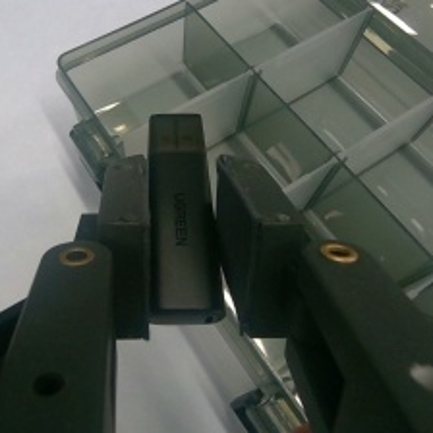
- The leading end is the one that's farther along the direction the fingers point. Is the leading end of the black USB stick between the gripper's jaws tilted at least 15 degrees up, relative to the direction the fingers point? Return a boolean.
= true
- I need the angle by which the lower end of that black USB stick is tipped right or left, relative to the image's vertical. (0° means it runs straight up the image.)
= 2 degrees right
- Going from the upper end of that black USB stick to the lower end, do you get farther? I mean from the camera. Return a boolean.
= false
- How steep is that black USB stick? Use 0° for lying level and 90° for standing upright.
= 9 degrees
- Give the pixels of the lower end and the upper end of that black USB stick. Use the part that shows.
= (185, 323) and (178, 113)
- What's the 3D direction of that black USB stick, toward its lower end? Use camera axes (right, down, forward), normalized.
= x=0.07, y=0.85, z=-0.53
